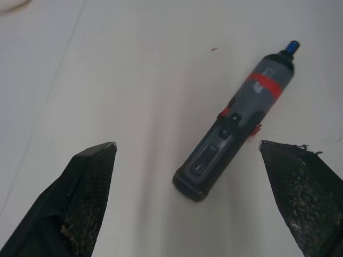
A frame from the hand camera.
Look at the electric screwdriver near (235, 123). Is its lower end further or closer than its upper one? closer
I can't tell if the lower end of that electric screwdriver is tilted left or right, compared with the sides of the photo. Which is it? left
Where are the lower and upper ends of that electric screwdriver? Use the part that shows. (182, 194) and (296, 41)
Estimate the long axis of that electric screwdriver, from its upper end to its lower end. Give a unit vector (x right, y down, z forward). [-0.62, 0.77, -0.16]
